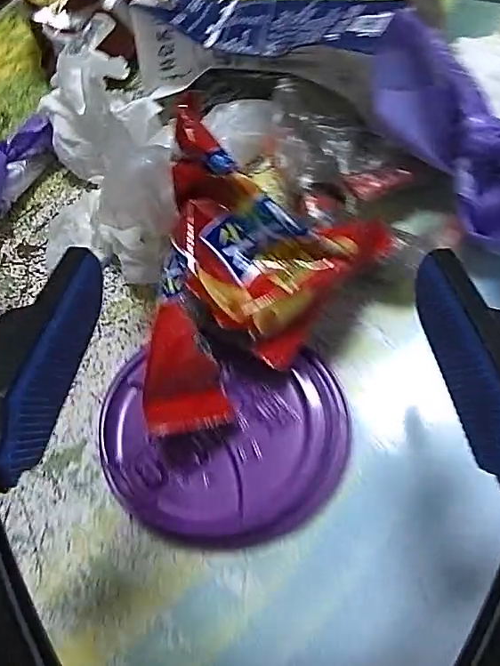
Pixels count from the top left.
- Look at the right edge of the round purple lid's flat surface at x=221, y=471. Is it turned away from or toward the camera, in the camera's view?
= Toward.
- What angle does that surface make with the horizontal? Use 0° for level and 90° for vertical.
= 5°.
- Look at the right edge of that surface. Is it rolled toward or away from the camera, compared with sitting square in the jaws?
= Toward.
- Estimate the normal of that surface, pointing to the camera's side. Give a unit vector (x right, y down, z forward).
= [-0.26, -0.28, -0.92]
